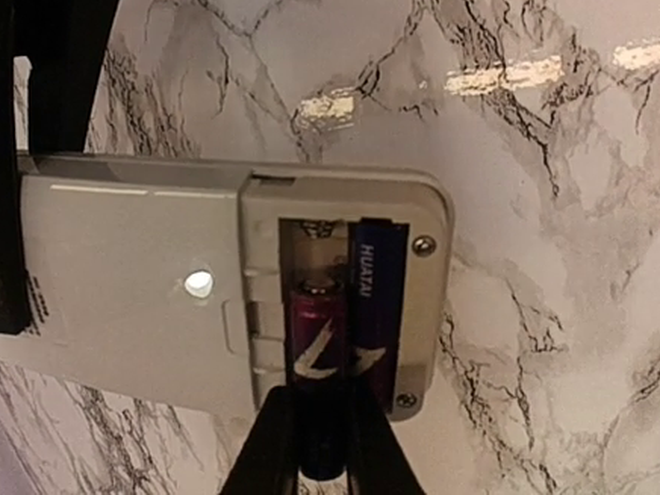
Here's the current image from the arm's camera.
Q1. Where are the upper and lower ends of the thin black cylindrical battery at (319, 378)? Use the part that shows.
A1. (317, 276) and (322, 480)

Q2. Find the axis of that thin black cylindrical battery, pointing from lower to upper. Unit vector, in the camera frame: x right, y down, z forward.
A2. x=-0.02, y=-0.99, z=-0.16

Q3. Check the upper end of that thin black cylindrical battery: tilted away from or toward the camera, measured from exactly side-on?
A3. Toward the camera

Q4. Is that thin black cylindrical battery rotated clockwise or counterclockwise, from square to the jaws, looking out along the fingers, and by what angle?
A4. 0°

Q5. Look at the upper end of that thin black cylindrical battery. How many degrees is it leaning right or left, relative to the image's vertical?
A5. 1° left

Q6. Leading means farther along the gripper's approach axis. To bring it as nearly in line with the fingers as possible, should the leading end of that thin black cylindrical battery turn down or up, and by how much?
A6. Turn it 63° down

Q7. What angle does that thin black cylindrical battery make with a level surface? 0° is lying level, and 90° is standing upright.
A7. 10°

